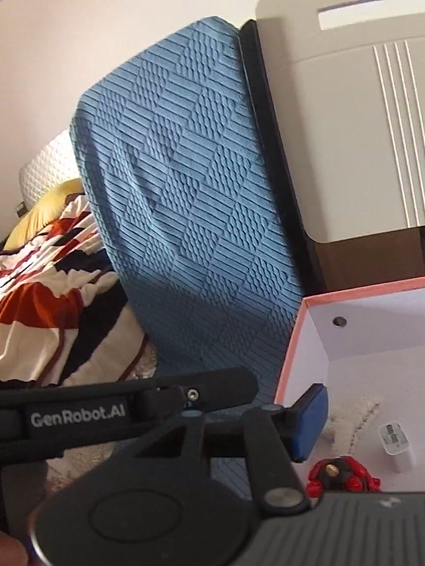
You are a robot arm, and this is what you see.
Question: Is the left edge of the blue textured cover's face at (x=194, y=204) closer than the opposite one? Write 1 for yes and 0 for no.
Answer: 0

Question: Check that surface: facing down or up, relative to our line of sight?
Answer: down

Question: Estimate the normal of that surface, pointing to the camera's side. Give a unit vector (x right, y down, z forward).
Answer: [-0.48, 0.48, -0.73]

